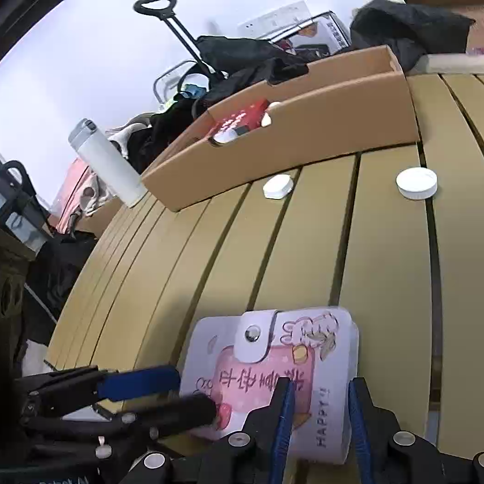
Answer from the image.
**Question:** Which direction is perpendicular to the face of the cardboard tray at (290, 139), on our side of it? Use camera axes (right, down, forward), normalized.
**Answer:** x=-0.26, y=0.76, z=-0.60

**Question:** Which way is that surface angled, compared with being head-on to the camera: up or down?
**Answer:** down

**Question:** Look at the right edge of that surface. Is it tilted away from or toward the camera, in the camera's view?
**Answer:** toward

